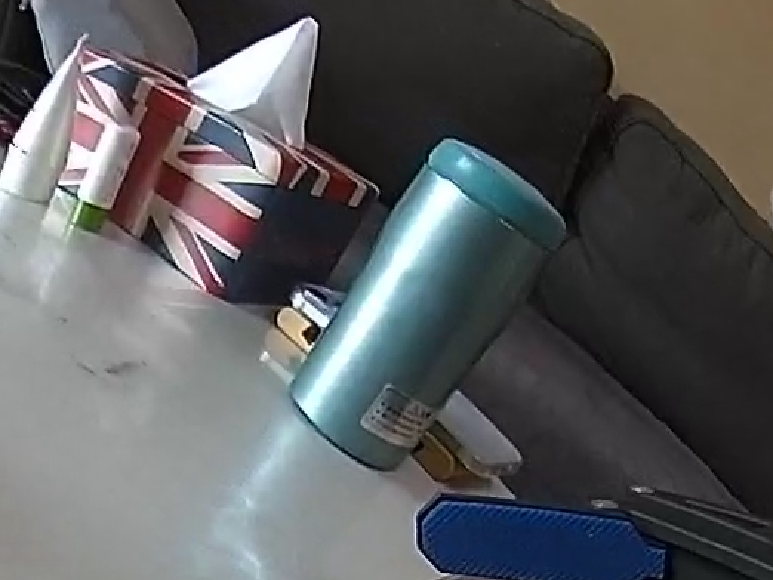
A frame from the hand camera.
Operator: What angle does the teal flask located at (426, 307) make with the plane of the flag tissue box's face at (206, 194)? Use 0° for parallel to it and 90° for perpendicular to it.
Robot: 1°
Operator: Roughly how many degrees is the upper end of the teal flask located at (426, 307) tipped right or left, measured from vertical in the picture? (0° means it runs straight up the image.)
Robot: 35° right
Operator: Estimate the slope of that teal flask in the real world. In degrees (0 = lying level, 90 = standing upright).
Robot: 89°
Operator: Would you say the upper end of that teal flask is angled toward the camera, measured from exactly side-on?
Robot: yes
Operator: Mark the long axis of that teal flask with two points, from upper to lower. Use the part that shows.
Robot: (517, 174) and (329, 441)
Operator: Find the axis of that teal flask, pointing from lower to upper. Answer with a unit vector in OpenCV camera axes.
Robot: (0.56, -0.80, -0.21)
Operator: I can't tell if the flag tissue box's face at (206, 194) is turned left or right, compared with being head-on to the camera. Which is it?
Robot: left
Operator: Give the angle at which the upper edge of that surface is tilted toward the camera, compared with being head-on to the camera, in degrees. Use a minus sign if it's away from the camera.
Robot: -4
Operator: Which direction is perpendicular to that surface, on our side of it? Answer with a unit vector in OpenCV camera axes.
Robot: (-0.42, -0.02, -0.91)
